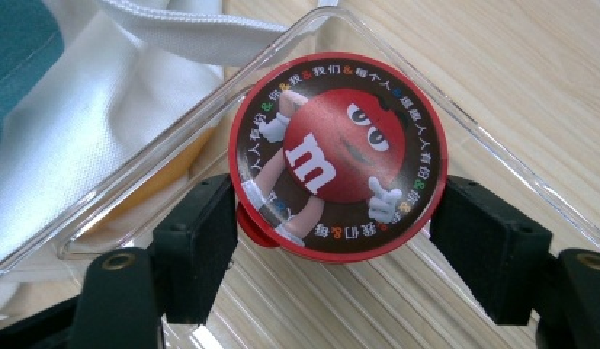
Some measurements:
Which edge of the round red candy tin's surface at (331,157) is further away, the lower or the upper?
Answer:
upper
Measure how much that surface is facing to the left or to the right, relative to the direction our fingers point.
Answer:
right by 2 degrees
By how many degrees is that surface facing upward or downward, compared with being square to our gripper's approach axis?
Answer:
up by 28 degrees
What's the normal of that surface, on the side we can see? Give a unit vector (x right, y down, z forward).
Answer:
[0.01, -0.18, -0.98]
